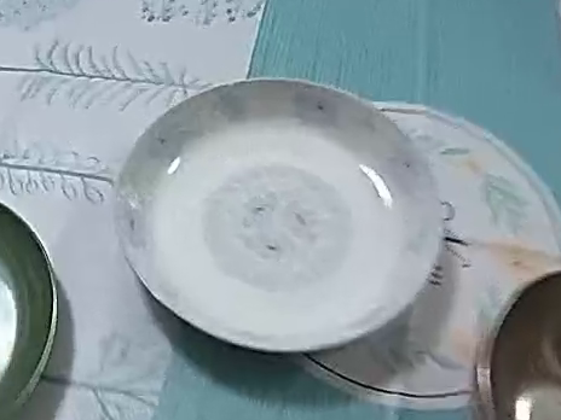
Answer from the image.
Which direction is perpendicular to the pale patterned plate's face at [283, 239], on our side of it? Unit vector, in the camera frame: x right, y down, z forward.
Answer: [0.05, -0.59, -0.81]
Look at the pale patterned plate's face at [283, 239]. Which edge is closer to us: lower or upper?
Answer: the lower edge
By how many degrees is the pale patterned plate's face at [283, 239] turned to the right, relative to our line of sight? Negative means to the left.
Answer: 4
